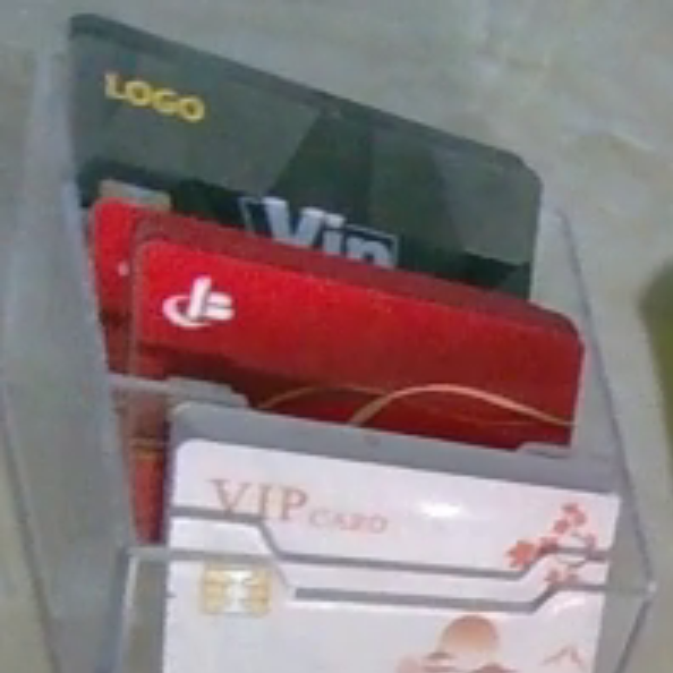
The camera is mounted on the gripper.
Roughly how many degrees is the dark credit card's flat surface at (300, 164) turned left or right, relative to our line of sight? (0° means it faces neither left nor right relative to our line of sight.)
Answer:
20° right
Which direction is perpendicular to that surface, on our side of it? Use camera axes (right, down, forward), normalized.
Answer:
[0.35, -0.04, -0.94]
